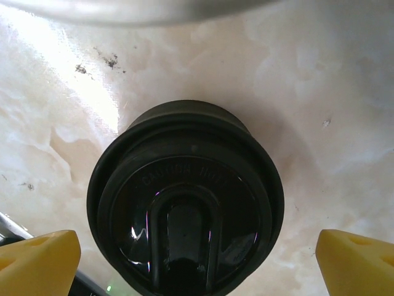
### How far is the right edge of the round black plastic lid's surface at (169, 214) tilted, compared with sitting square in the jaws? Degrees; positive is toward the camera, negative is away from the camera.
1

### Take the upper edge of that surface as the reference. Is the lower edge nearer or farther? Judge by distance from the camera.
Farther.

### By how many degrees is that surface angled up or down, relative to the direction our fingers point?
Up by 14°.

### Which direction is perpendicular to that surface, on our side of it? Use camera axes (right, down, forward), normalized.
(-0.01, 0.19, -0.98)

